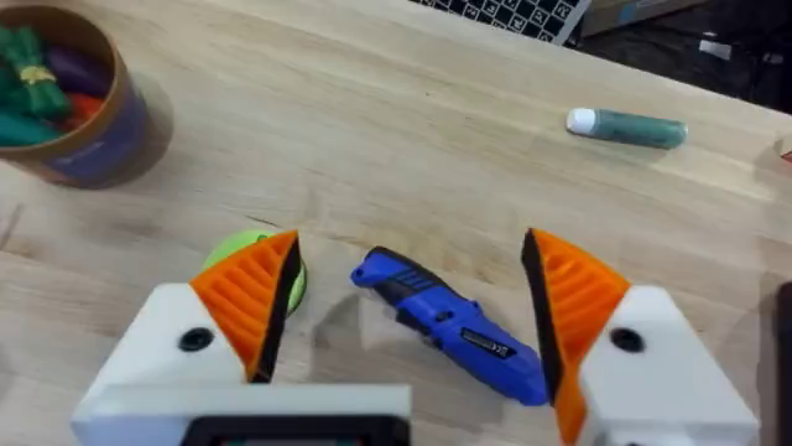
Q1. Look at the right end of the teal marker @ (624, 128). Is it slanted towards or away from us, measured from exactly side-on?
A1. Away.

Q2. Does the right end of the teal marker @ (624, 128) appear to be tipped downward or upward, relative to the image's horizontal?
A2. Down.

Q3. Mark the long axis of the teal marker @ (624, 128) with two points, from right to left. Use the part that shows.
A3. (685, 138) and (567, 119)

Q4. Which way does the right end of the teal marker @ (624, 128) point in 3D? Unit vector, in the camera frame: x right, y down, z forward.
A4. (0.99, 0.14, 0.07)

